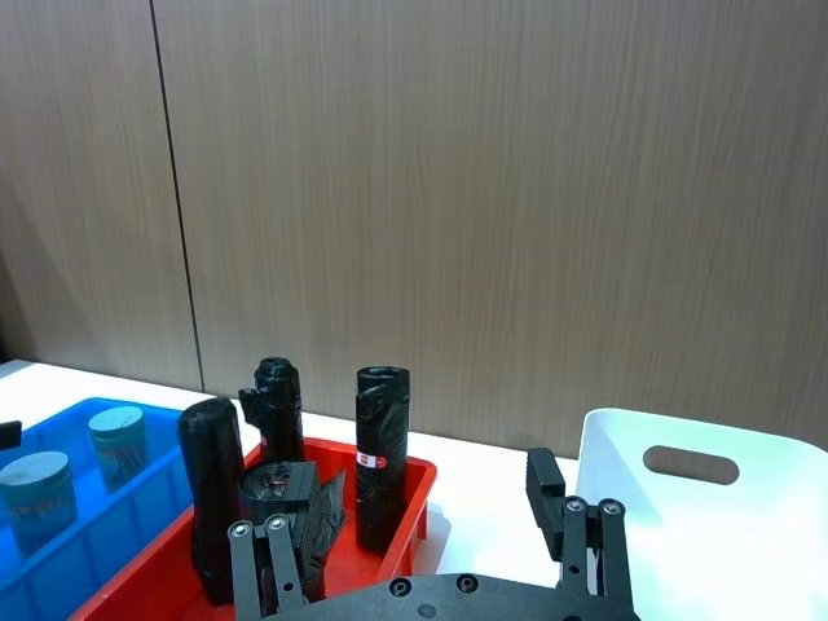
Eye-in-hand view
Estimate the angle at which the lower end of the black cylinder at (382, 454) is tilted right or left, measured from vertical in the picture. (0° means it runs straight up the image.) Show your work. Ends: lower (376, 550); upper (387, 366)
Result: left by 3 degrees
